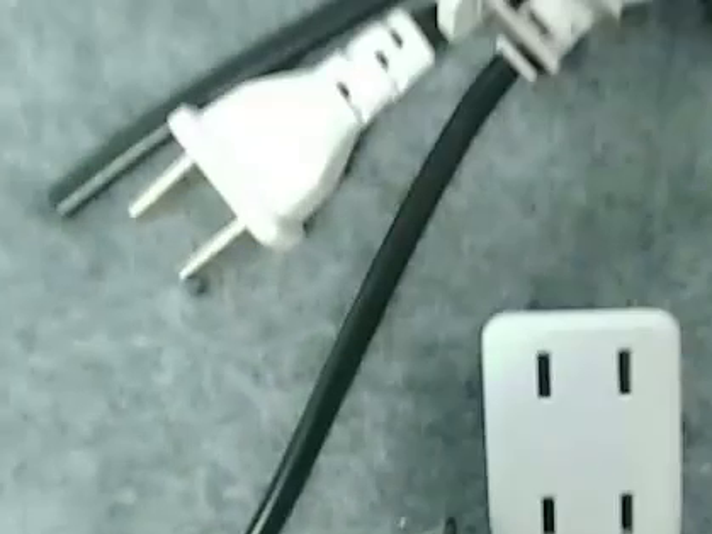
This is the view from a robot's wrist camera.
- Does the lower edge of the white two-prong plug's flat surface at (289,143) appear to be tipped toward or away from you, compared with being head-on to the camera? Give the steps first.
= Normal (right, down, forward): x=-0.14, y=-0.15, z=-0.98
Result: Toward
